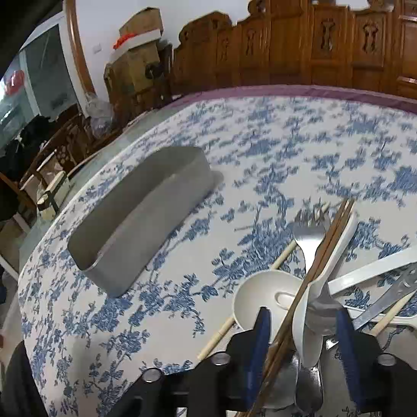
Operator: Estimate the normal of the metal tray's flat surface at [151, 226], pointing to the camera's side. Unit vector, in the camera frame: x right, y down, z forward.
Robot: x=0.69, y=0.20, z=-0.69
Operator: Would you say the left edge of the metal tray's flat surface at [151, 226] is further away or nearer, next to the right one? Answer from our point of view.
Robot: nearer
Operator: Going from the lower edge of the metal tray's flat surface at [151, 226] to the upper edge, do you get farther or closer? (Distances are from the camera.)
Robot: closer
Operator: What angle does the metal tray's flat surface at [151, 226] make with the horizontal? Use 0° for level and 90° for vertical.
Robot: 90°
